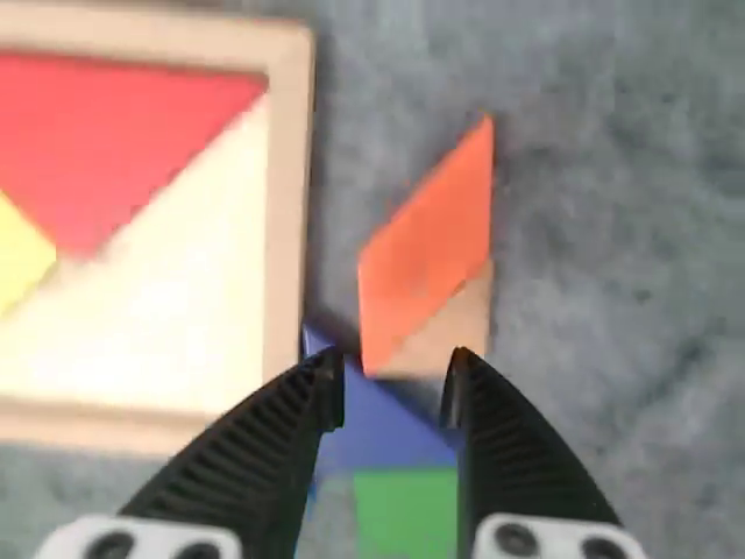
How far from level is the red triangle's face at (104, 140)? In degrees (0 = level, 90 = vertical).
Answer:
2 degrees
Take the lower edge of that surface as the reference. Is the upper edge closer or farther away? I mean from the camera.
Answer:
closer
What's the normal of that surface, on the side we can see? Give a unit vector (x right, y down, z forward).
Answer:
(-0.02, 0.39, -0.92)
